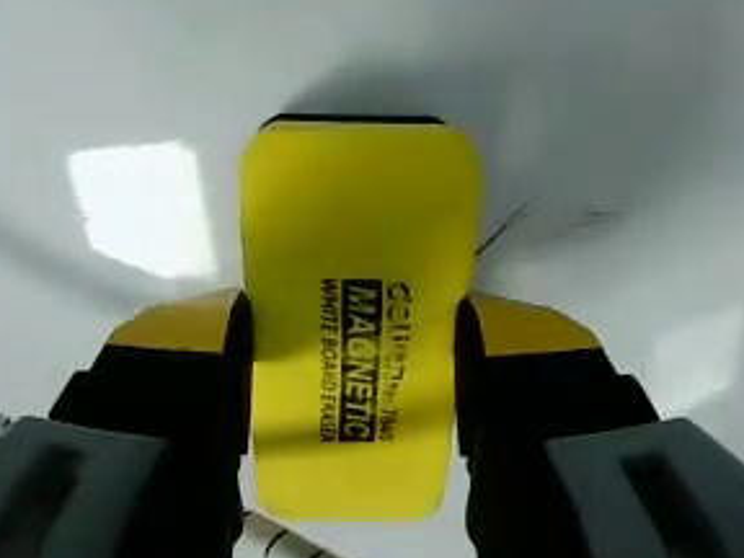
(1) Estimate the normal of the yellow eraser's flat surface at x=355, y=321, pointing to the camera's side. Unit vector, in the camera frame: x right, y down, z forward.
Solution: (0.03, 0.36, -0.93)
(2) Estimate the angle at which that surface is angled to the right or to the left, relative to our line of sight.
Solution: 0°.
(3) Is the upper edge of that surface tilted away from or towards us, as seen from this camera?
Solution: Towards.
